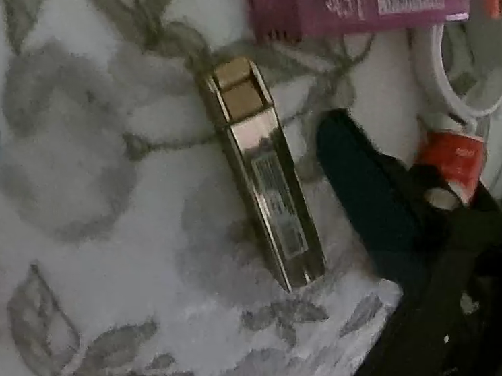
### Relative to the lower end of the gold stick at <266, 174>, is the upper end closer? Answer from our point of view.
Yes.

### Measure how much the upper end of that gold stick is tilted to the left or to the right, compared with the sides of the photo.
Left by 19 degrees.

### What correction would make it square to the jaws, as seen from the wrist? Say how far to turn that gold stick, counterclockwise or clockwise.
Turn it CW by 23 degrees.

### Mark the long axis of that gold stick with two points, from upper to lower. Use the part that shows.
<224, 61> and <304, 287>

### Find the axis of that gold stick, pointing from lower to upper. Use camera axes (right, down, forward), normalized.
x=-0.32, y=-0.88, z=-0.35

